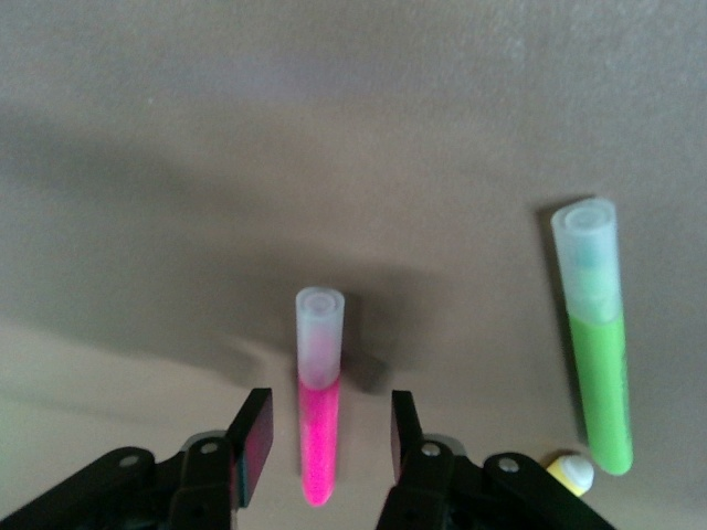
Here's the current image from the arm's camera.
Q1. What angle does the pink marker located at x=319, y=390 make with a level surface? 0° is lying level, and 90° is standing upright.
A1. 1°

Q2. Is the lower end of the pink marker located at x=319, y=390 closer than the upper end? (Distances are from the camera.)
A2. no

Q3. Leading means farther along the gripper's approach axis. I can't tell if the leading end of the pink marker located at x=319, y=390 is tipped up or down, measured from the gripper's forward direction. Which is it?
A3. down

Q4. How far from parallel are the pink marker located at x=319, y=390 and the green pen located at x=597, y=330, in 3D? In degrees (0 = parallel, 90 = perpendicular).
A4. 26°

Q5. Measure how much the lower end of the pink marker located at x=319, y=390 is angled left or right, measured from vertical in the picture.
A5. 0°

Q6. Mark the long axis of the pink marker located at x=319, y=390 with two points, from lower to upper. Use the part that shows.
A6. x=318, y=506 and x=319, y=287

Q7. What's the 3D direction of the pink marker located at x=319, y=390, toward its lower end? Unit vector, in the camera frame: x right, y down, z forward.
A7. [-0.05, 0.81, 0.58]

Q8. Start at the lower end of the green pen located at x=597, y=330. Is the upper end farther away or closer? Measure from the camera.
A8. closer

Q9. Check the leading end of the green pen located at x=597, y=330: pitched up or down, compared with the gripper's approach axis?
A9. down

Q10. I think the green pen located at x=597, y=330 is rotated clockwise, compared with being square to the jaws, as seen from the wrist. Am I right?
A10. no

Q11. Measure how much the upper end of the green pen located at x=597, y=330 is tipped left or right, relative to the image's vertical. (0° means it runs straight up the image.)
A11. 7° left

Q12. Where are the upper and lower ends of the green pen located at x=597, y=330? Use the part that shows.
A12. x=581, y=200 and x=616, y=474

